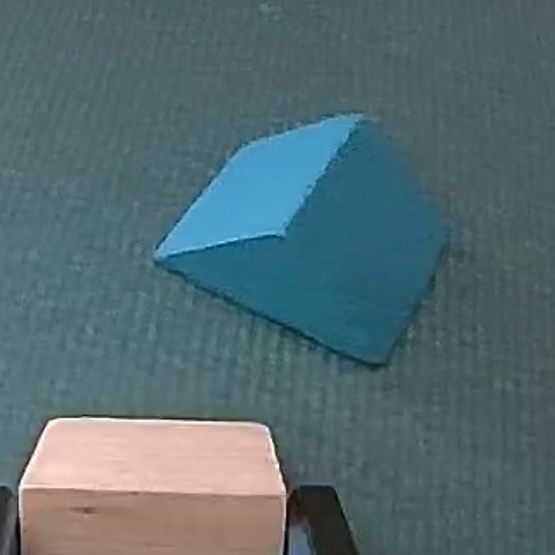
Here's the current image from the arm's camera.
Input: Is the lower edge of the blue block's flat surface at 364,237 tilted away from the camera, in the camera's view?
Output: No
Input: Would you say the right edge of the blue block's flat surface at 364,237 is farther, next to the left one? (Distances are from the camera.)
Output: Yes
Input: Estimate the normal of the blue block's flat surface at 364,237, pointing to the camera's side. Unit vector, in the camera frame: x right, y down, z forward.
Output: (0.71, -0.12, -0.70)
